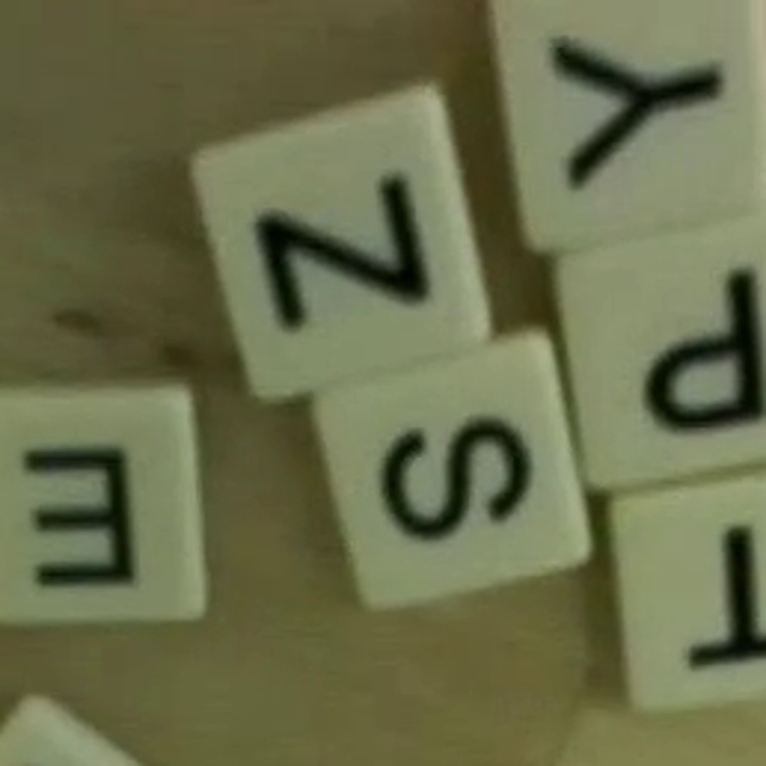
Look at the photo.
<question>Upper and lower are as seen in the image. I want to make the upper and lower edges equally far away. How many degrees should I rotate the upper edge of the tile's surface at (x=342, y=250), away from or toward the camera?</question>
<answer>turn it 14° away from the camera</answer>
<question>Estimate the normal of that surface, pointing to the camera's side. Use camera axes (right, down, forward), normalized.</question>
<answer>[-0.01, 0.29, -0.96]</answer>
